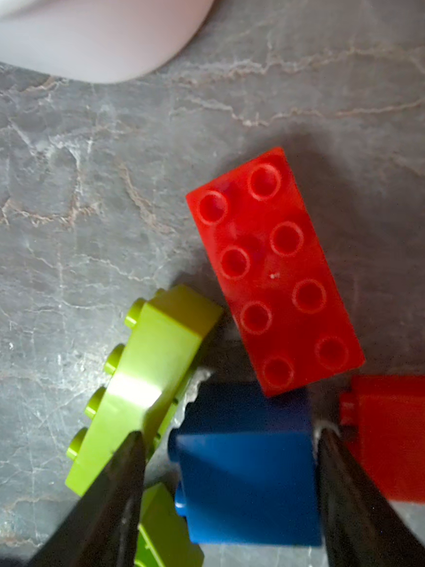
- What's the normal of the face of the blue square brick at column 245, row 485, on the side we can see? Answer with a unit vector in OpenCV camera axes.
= x=-0.19, y=0.15, z=-0.97
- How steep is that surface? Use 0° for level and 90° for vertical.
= 3°.
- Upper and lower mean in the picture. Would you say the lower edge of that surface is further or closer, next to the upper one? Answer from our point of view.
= Further.
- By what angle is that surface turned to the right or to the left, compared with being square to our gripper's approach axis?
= Left by 9°.
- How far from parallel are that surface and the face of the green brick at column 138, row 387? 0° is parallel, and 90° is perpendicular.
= 2°.
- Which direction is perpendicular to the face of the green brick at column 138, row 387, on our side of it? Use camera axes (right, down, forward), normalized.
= x=-0.22, y=0.18, z=-0.96
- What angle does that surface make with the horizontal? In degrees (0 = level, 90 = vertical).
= 2°.
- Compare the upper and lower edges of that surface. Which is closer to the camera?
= Upper.
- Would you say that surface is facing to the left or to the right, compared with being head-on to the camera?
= Left.
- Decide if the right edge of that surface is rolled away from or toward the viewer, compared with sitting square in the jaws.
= Toward.
